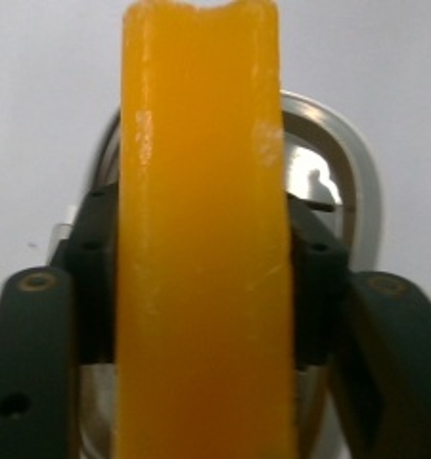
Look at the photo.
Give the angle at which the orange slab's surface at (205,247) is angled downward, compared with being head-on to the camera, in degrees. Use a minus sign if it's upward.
-5
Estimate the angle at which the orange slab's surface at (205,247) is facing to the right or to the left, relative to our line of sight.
7 degrees to the right.
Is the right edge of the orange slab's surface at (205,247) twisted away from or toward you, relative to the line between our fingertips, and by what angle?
0 degrees.
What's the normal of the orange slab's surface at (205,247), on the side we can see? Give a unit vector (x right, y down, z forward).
[0.14, -0.12, -0.98]
